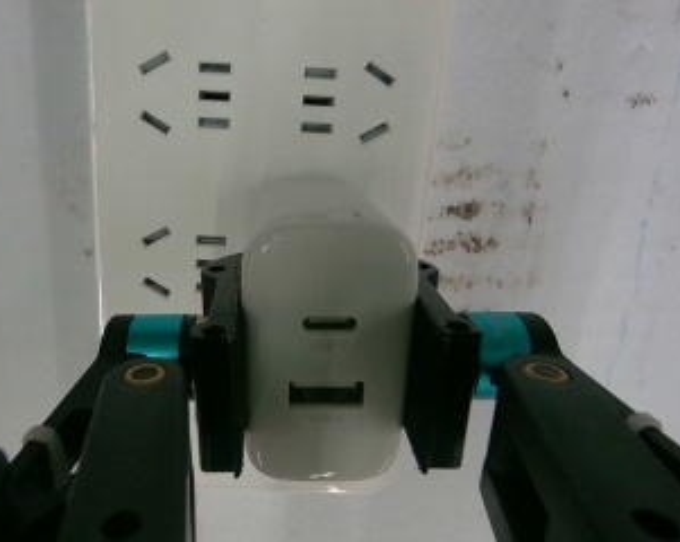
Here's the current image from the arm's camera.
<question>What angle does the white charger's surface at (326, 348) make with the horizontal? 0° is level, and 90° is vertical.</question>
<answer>3 degrees</answer>
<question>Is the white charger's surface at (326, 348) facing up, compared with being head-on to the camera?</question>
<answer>no</answer>
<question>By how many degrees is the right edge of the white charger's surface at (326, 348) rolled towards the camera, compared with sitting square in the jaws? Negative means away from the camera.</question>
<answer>0</answer>
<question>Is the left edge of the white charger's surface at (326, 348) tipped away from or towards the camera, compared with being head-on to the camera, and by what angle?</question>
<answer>towards by 8 degrees</answer>
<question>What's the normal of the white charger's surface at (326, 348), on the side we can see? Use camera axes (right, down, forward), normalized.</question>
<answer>(0.15, 0.22, -0.96)</answer>
